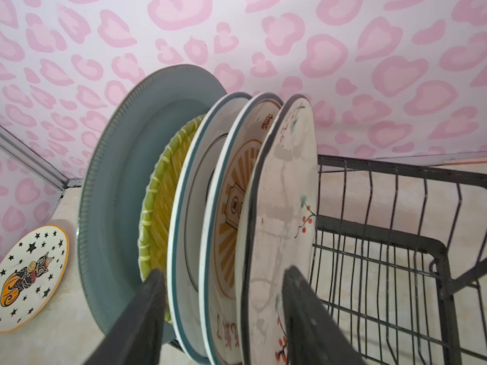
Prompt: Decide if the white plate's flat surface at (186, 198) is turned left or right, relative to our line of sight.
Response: Right.

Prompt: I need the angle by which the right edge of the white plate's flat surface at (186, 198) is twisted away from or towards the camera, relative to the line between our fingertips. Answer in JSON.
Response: {"direction": "away", "degrees": 55}

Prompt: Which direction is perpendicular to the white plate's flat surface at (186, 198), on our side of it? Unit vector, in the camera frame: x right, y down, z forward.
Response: x=0.87, y=0.06, z=-0.48

